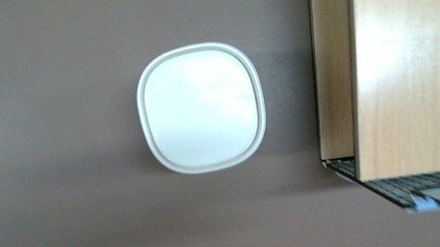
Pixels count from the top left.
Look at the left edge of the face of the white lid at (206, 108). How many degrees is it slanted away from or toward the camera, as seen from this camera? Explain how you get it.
Normal (right, down, forward): [0.04, 0.03, -1.00]
Result: 0°.
